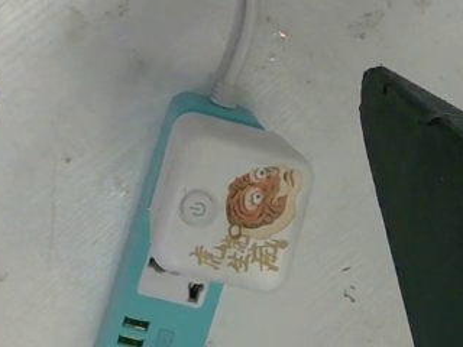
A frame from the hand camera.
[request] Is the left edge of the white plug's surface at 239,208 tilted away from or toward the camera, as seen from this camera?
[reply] toward
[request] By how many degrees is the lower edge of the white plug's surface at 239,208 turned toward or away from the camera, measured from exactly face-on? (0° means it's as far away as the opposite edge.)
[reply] away by 17 degrees
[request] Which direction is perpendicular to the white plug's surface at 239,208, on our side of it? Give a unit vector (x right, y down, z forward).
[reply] (0.13, 0.24, -0.96)
